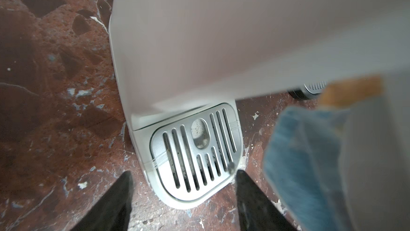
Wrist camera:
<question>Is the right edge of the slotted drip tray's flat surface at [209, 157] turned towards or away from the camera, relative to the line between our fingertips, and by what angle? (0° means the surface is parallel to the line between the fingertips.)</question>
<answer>24° away</answer>
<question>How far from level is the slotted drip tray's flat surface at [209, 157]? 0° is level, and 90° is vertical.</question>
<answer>5°</answer>
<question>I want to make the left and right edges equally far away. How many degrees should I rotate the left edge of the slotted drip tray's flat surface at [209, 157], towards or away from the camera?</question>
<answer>Turn it 34° away from the camera</answer>
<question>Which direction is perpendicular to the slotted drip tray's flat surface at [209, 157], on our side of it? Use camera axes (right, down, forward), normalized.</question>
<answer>(0.52, 0.04, -0.85)</answer>
